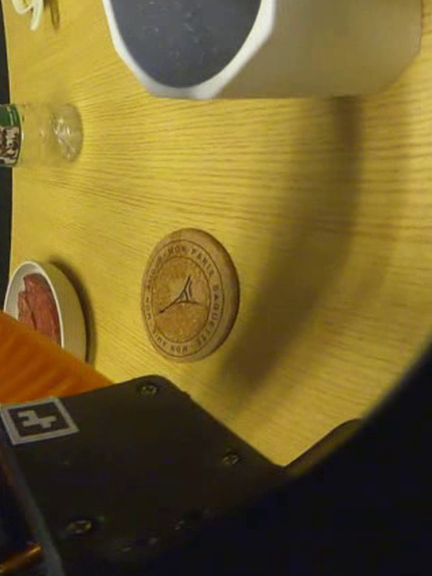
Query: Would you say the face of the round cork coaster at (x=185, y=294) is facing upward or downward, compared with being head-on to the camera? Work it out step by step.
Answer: Normal (right, down, forward): (-0.72, 0.11, -0.69)
Result: downward
